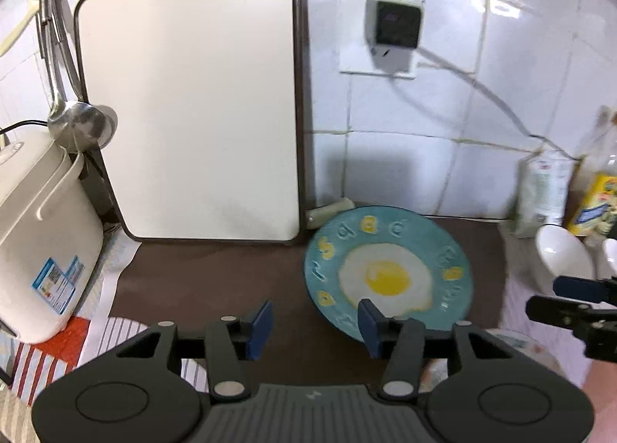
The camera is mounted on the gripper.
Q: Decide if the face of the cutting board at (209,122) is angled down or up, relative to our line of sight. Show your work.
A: Normal (right, down, forward): x=-0.04, y=0.58, z=-0.82
Result: Down.
